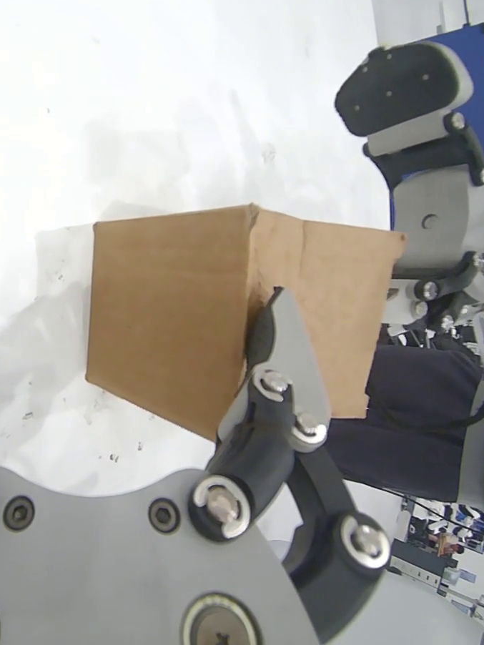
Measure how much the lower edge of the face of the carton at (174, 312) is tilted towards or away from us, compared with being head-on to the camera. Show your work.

Normal (right, down, forward): x=-0.47, y=0.09, z=-0.88
Result: Away by 5 degrees

